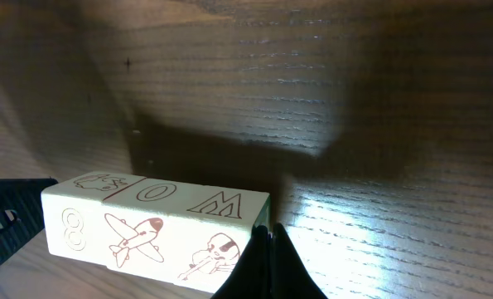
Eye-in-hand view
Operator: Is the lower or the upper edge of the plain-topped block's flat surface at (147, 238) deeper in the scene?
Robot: lower
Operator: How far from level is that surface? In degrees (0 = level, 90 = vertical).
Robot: 8 degrees
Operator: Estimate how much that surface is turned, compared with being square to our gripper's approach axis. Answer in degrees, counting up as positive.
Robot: 13
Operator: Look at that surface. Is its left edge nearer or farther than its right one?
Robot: farther
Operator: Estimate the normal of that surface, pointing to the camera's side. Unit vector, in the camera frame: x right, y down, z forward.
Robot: [-0.31, 0.19, -0.93]
